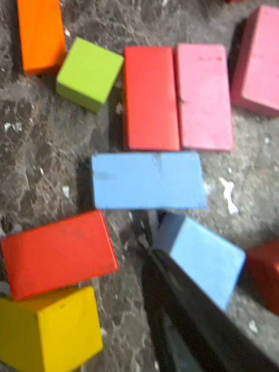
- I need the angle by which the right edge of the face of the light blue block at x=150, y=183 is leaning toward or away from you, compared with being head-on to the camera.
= 14 degrees away
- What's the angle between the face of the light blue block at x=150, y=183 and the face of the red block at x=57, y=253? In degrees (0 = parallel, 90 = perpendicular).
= 0 degrees
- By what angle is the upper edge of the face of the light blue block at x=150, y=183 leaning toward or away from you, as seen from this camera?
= 2 degrees away
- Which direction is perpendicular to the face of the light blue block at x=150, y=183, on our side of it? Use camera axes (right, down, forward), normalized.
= (0.22, -0.02, -0.98)
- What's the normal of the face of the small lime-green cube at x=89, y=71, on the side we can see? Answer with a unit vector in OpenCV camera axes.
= (0.22, -0.01, -0.98)
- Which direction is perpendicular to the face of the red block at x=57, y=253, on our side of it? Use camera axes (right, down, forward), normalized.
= (0.22, -0.03, -0.98)
